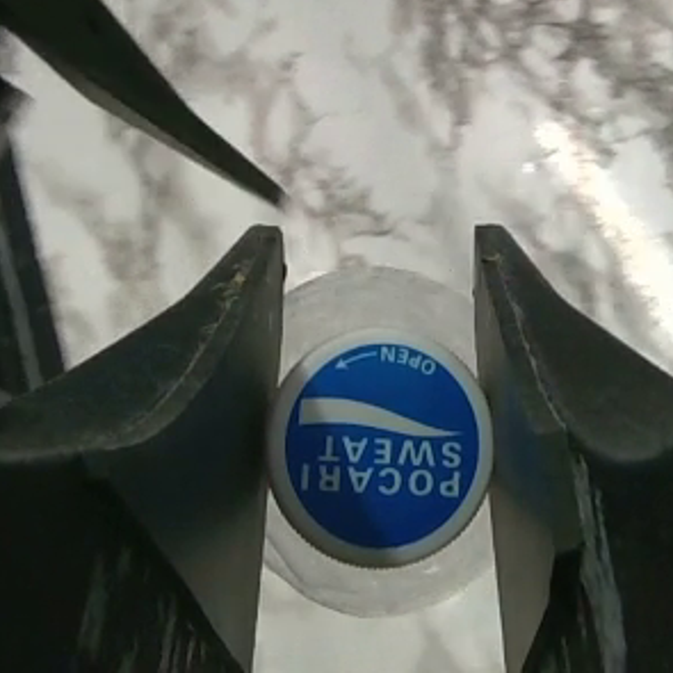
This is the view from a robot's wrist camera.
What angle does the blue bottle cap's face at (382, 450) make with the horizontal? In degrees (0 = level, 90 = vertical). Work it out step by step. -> Normal (right, down, forward): [-0.01, -0.02, -1.00]
Up: [-0.42, -0.18, -0.89]
Result: 27°
